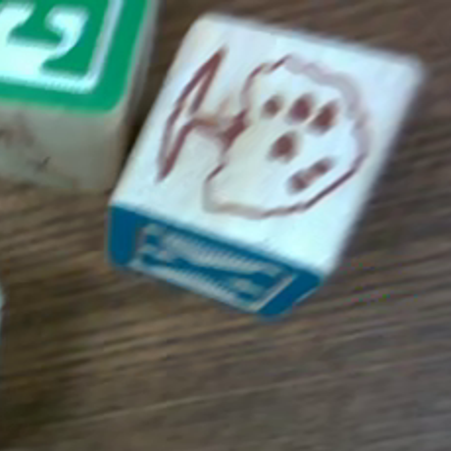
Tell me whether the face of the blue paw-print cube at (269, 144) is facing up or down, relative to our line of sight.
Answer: up
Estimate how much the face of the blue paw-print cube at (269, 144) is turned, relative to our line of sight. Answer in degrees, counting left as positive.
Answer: -13
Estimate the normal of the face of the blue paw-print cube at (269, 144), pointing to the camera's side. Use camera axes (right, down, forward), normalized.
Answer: (0.17, -0.32, -0.93)
